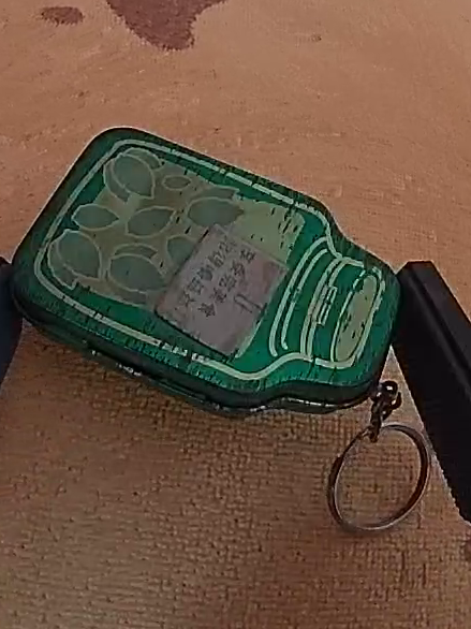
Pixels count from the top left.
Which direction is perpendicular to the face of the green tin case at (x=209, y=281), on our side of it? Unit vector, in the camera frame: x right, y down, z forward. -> (0.10, -0.37, -0.92)
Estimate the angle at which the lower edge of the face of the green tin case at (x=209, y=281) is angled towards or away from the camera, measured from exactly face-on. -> towards the camera by 25°
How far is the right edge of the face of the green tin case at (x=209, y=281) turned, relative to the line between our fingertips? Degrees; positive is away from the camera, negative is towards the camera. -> 2
